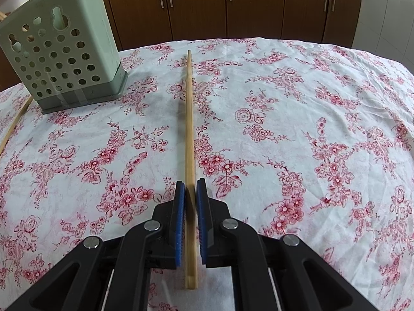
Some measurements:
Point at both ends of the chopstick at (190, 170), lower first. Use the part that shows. (191, 289) and (188, 50)
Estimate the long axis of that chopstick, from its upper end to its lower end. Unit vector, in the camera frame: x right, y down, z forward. [0.06, 0.82, -0.57]
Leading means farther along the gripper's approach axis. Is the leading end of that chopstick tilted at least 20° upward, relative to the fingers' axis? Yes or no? yes
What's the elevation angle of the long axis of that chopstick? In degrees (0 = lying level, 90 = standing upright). 0°
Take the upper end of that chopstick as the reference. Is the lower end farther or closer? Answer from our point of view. closer
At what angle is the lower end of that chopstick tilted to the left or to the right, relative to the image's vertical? 1° right
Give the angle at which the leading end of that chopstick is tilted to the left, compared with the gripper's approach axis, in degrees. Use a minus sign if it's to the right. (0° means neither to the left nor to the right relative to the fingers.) 1
